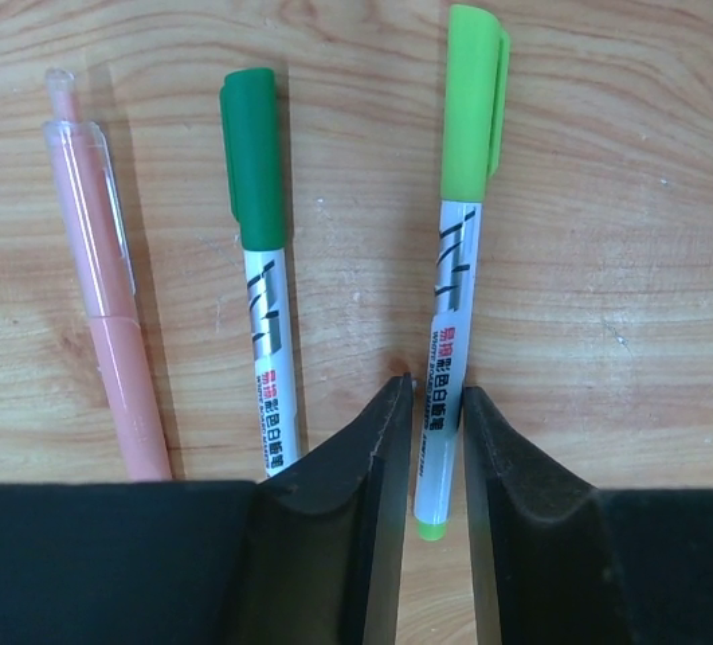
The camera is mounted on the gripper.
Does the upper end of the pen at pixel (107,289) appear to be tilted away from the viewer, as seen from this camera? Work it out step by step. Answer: Ends: upper (59,70); lower (150,484)
Axis, lower to upper (right, down, forward): (-0.05, -0.94, -0.32)
Result: No.
